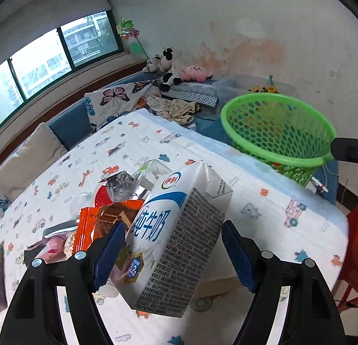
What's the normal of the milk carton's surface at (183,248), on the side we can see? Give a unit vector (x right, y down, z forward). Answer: [0.57, -0.19, -0.80]
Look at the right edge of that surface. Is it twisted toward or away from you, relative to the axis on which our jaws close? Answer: away from me
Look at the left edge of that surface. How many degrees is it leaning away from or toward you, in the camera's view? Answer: 37° toward me
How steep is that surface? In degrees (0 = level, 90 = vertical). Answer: 56°
